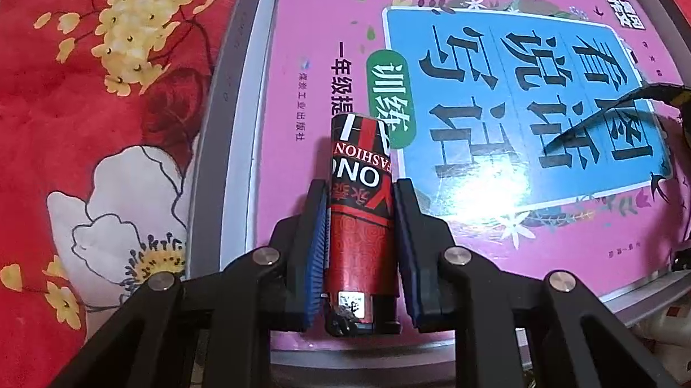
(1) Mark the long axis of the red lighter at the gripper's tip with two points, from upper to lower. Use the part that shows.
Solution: (360, 113) and (361, 336)
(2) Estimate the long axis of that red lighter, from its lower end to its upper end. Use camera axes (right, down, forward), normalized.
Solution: [0.02, -0.93, 0.35]
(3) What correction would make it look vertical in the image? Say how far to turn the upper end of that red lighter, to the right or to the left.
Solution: 0 deg
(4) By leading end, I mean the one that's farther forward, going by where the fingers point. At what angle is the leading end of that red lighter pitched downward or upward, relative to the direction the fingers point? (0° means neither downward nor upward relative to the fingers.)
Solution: up by 38 deg
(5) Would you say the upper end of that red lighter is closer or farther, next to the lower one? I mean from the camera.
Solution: farther
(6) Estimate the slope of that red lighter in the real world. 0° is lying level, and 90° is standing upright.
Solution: 6 deg
